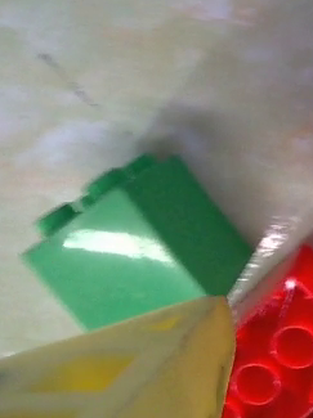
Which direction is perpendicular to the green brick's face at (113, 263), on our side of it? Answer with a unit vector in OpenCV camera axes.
x=-0.42, y=0.33, z=-0.85
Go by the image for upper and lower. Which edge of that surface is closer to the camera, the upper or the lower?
upper
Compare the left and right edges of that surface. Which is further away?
left
